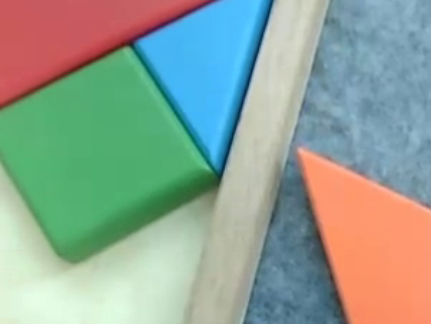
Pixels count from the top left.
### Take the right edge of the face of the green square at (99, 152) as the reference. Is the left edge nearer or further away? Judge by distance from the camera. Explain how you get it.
Normal (right, down, forward): (-0.28, -0.38, -0.88)
Result: Further away.

